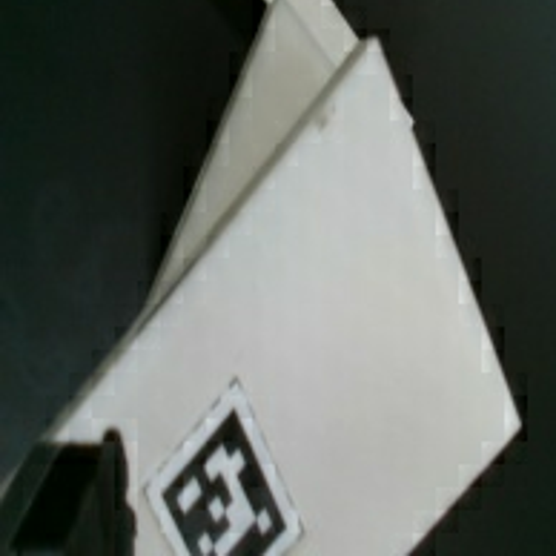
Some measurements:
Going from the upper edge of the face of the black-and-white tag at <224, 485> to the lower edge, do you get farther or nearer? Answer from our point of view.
Farther.
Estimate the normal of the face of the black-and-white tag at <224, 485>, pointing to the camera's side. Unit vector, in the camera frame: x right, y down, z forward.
x=-0.06, y=0.26, z=-0.96
